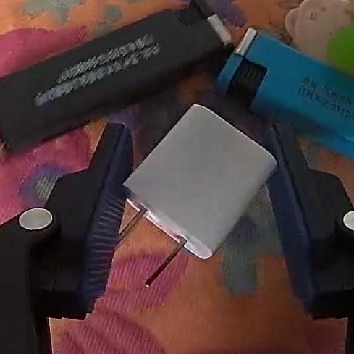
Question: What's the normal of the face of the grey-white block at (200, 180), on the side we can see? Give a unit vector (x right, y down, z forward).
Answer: [0.04, -0.31, -0.95]

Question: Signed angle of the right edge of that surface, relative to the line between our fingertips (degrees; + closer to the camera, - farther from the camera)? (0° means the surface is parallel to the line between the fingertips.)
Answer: -3

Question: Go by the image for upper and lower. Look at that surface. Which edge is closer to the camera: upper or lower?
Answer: The lower edge.

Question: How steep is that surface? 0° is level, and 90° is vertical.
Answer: 2 degrees.

